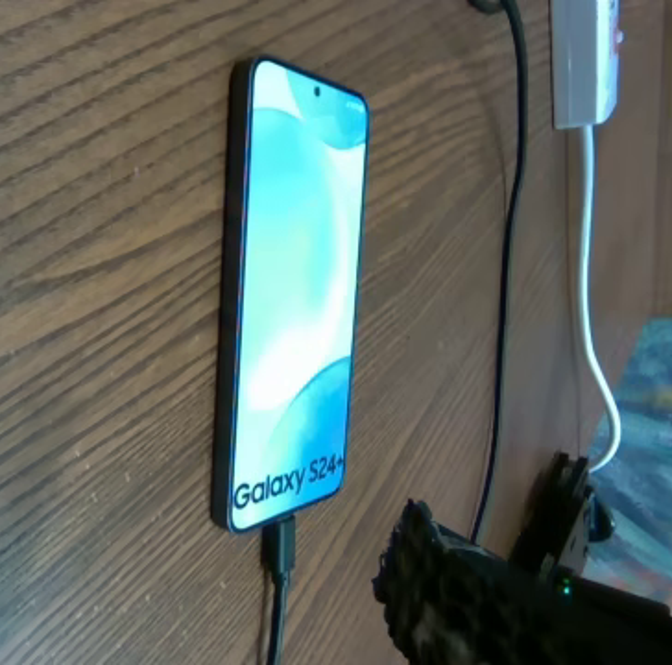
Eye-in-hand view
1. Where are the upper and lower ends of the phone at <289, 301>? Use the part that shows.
<300, 54> and <277, 536>
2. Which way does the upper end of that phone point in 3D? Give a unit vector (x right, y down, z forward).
[0.05, -0.99, -0.11]
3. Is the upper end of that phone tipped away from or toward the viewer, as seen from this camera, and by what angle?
toward by 4°
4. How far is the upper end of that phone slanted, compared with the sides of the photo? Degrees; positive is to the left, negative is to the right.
-3
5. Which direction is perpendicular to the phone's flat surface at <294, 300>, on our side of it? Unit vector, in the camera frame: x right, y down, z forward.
[0.86, 0.10, -0.50]
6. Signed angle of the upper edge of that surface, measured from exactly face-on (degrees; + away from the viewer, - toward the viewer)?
-7
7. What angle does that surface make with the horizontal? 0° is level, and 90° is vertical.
2°
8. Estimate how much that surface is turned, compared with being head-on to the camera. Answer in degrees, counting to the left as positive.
-56
